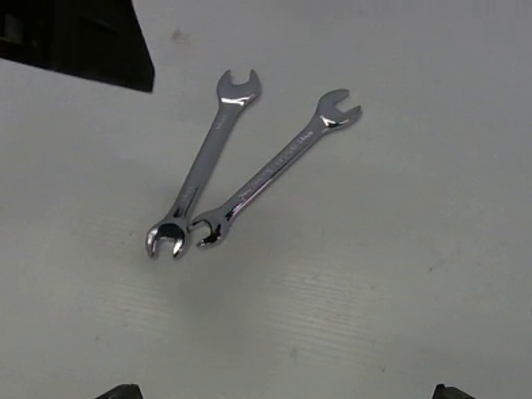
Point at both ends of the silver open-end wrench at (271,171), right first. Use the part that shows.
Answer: (351,95) and (196,243)
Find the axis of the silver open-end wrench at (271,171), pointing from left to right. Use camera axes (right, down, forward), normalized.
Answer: [0.70, -0.67, 0.25]
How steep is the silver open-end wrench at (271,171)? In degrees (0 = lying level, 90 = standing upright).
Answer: 0°
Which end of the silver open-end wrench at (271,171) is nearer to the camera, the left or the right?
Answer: The left end
